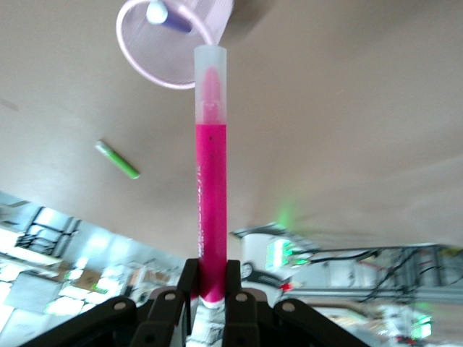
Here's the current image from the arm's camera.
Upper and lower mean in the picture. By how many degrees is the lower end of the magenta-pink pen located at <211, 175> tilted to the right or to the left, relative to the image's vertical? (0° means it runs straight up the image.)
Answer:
To the right by 1 degree
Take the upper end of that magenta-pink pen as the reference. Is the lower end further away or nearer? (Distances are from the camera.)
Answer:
Further away
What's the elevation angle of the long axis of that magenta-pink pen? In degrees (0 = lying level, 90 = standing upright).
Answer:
47 degrees
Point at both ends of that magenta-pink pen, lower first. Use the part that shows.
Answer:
<212, 306> and <210, 45>
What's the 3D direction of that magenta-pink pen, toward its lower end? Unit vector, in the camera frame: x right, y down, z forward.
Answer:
(0.00, 0.98, 0.18)
